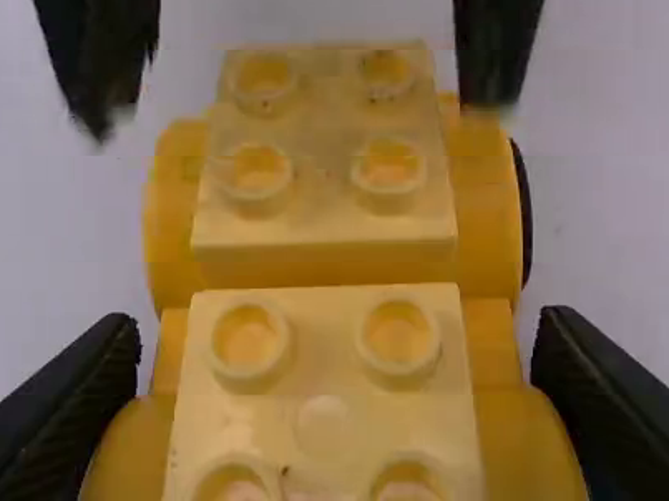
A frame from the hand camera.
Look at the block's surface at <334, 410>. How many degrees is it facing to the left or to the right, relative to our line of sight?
to the left by 3°
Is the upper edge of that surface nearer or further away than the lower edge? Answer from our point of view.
further away
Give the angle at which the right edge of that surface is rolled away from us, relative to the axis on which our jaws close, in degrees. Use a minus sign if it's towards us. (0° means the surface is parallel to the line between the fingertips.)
-1
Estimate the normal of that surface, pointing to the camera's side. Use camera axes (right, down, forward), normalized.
[-0.05, -0.51, -0.86]
